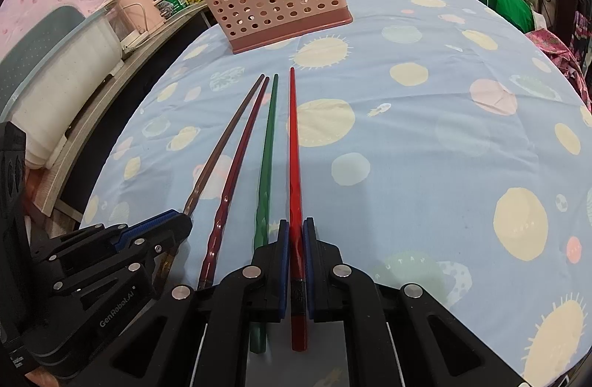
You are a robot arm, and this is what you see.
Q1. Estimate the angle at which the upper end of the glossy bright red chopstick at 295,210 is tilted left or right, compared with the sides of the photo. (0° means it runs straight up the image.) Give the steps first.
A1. Ends: upper 292,67; lower 299,351
Result: Left by 2 deg

